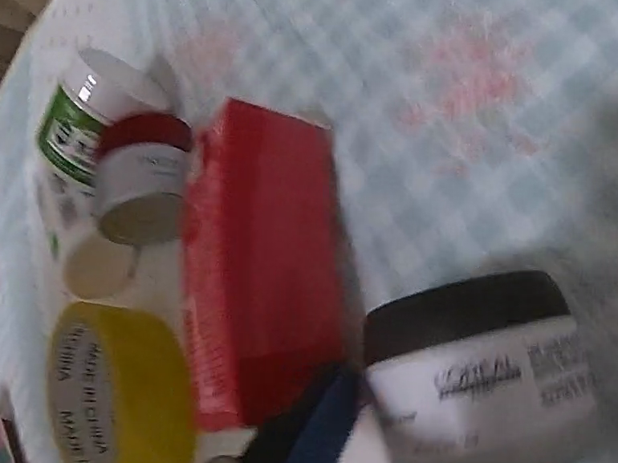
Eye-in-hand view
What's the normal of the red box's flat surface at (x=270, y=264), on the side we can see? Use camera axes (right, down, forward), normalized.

x=0.55, y=-0.30, z=-0.78

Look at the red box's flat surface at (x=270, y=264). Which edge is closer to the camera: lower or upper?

the lower edge

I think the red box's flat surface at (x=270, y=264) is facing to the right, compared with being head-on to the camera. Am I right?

yes

